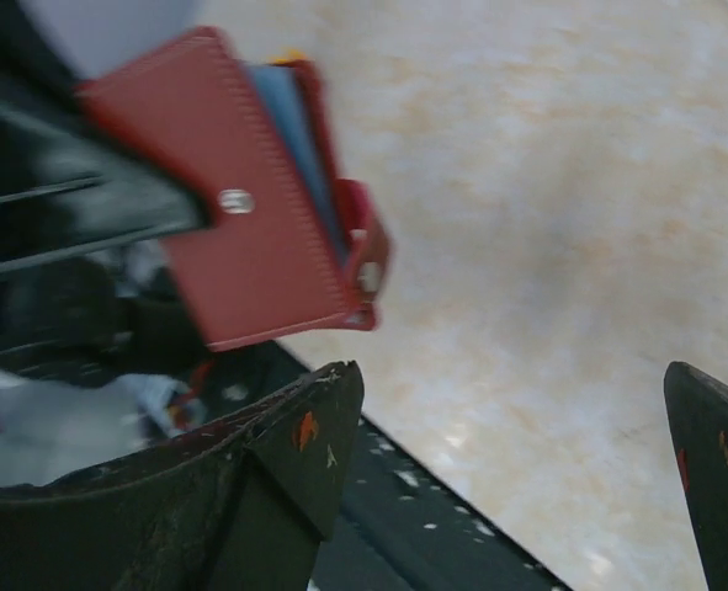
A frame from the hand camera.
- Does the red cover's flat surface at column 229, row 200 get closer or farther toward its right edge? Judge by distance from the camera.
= Closer.
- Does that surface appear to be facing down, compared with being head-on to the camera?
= Yep.
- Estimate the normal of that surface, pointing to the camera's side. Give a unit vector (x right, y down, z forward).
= x=-0.45, y=0.43, z=-0.78
